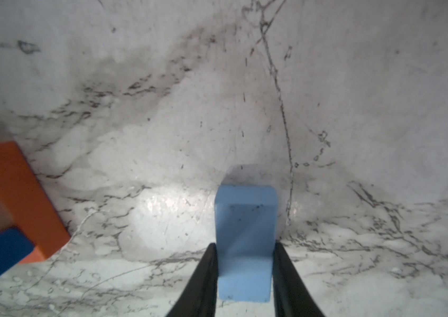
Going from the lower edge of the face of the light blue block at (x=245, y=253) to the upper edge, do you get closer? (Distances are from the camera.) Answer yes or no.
Yes
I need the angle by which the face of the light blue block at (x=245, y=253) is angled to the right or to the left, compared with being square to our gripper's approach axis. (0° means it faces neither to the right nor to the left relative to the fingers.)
3 degrees left
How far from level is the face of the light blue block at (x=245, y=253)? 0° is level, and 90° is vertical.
2 degrees
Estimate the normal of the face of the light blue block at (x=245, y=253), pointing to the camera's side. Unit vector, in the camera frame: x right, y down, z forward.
x=-0.16, y=0.33, z=-0.93
